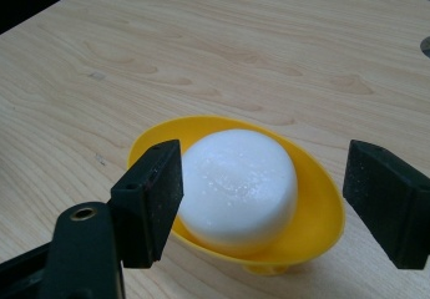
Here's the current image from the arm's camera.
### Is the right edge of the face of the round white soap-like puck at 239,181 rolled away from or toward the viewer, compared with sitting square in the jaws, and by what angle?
7 degrees toward the viewer

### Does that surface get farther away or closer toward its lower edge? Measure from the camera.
Closer

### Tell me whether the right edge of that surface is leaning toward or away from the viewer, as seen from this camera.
Toward the viewer

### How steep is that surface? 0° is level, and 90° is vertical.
1 degree

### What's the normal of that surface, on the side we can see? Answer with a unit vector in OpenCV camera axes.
(-0.20, -0.59, -0.79)

